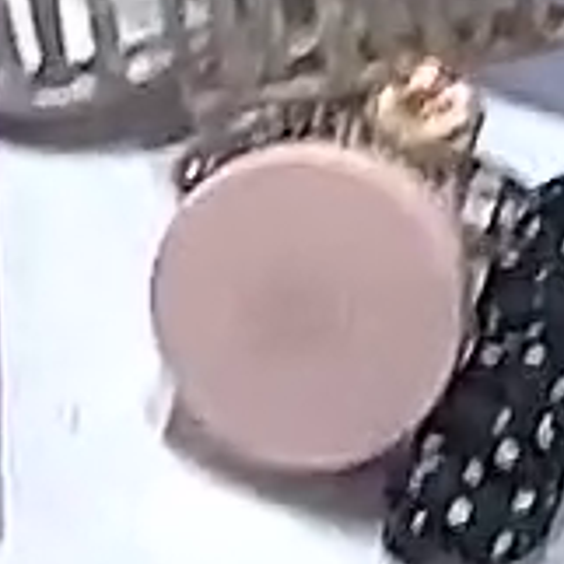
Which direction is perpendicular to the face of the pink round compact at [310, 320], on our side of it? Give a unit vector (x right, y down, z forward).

[-0.25, 0.15, -0.96]

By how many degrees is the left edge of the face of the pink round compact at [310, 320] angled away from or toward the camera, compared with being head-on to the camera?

Away by 14 deg.

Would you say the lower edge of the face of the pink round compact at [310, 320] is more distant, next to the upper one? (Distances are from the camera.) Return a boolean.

True

